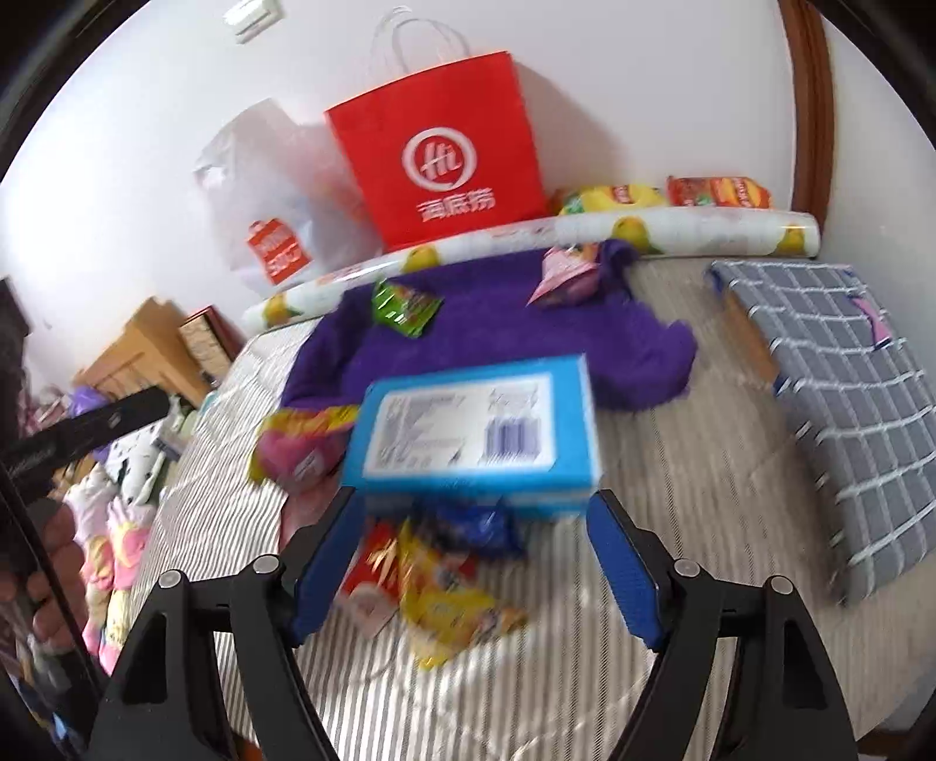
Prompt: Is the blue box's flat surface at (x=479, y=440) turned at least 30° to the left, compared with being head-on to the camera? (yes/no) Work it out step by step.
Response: Normal (right, down, forward): (-0.28, -0.63, -0.72)
Result: No

